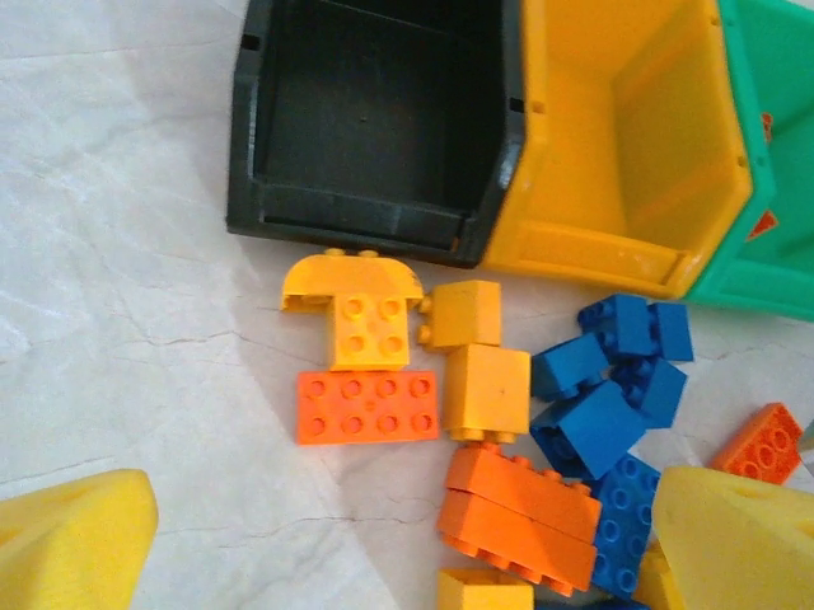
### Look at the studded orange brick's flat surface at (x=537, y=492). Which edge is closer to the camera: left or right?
Left

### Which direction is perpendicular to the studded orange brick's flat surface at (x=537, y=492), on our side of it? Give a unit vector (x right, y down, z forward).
[0.27, -0.28, -0.92]

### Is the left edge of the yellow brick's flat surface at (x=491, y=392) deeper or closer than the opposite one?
Closer

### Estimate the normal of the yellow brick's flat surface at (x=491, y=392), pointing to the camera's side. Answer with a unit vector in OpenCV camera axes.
[0.27, -0.27, -0.92]

